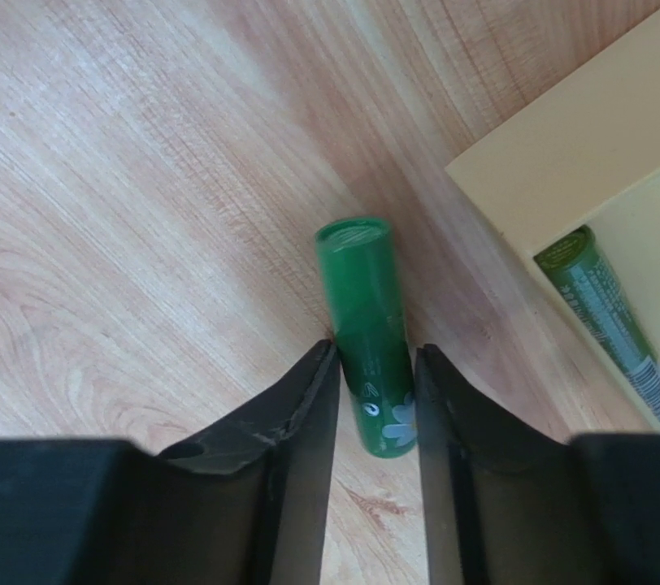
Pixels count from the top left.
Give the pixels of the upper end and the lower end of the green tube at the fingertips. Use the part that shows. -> (353, 217) and (392, 457)
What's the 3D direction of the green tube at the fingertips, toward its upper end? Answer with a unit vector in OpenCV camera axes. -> (-0.17, -0.91, -0.37)
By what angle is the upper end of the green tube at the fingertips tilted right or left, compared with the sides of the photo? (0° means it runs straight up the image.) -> 9° left
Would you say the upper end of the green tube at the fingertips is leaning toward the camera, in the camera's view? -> Yes
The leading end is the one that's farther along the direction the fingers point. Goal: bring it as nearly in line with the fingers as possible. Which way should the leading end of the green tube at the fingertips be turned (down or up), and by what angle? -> Turn it 62° down
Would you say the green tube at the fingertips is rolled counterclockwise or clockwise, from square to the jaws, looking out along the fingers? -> Counterclockwise
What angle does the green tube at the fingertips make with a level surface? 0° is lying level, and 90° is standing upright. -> 4°
